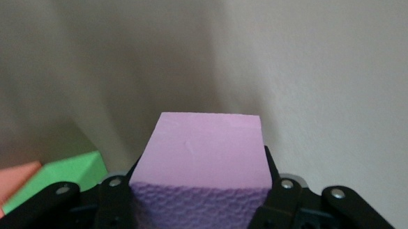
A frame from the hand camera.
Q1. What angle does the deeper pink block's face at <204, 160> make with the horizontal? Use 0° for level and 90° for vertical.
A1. 87 deg.

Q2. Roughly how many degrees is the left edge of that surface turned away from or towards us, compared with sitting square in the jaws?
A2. 3 deg towards.

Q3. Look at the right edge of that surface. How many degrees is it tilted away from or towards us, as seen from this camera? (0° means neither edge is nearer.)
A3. 0 deg.

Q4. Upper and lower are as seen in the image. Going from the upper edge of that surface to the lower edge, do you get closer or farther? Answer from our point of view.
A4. Closer.

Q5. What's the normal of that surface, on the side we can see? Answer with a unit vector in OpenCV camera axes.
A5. x=0.00, y=-0.89, z=-0.46

